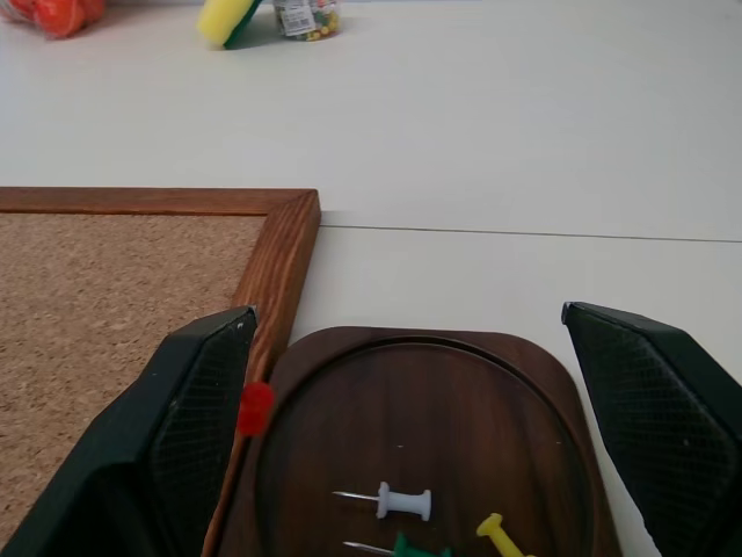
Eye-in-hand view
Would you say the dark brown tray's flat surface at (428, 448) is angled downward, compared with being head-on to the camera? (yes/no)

no

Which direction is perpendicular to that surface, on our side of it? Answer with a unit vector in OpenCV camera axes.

x=-0.03, y=-0.69, z=-0.72

